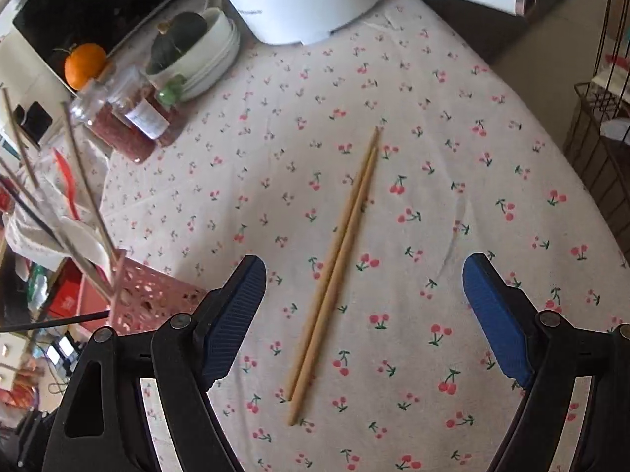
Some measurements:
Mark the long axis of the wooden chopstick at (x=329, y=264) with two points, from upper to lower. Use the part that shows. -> (x=376, y=128) and (x=284, y=399)
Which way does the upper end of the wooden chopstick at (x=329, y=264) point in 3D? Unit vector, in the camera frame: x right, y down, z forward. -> [0.34, -0.92, 0.19]
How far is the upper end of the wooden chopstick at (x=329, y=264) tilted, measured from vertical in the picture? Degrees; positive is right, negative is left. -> 19
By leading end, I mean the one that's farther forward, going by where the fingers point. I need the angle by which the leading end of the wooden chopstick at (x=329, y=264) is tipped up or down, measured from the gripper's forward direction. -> 50 degrees up
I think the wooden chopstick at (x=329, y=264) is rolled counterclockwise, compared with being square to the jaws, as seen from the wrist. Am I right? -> No
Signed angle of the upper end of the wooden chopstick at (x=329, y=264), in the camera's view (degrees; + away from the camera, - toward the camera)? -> 9
